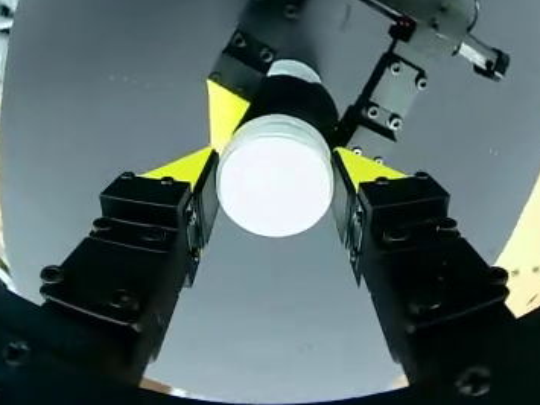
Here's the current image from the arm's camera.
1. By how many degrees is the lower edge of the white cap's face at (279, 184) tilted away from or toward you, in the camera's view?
Away from me by 23 deg.
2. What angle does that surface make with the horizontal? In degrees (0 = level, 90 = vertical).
2 deg.
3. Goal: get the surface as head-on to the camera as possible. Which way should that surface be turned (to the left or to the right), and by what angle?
Turn it to the right by 1 deg.
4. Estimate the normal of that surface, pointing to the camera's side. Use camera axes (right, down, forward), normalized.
[-0.05, 0.43, -0.90]
